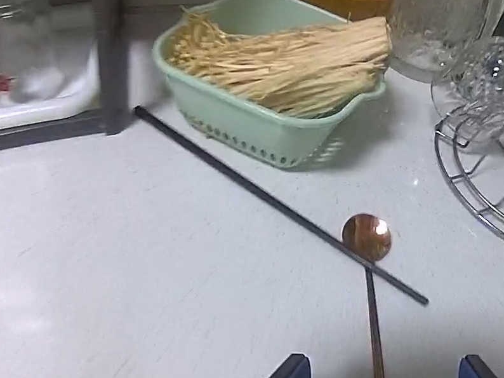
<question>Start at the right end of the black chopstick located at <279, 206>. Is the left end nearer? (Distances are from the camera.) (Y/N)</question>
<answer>N</answer>
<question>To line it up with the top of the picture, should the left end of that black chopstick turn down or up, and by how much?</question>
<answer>Turn it down by 34 degrees.</answer>
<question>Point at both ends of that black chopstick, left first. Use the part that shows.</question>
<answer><134, 108> and <427, 303></answer>
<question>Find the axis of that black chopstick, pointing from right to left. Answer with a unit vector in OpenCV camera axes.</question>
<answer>[-0.78, -0.52, 0.36]</answer>
